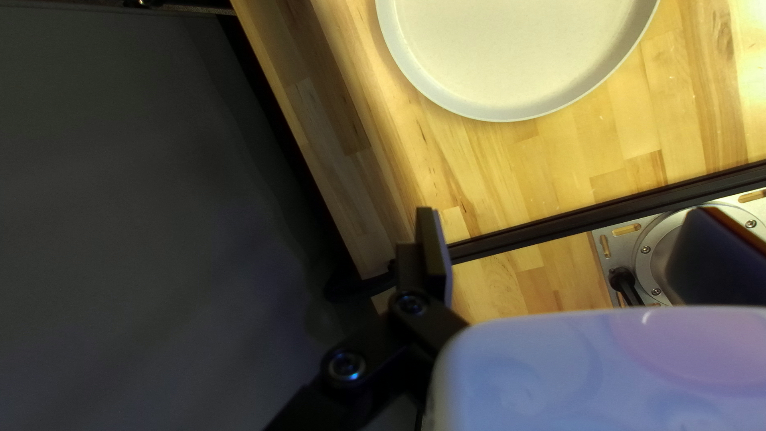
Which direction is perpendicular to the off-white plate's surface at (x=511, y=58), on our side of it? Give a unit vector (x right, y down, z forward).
x=-0.20, y=0.39, z=-0.90
